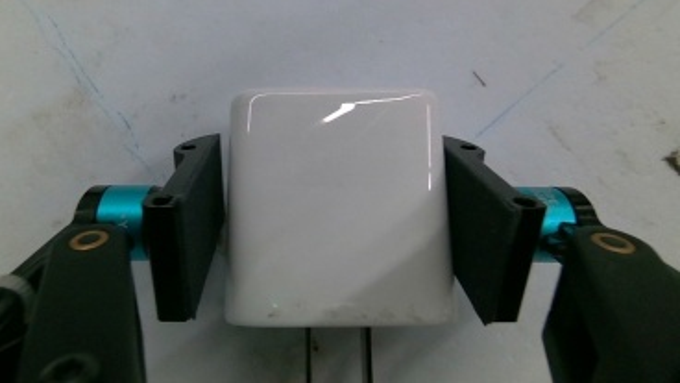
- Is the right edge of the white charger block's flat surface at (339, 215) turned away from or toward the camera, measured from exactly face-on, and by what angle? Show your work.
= Normal (right, down, forward): (0.13, -0.07, -0.99)
Result: 7 deg away.
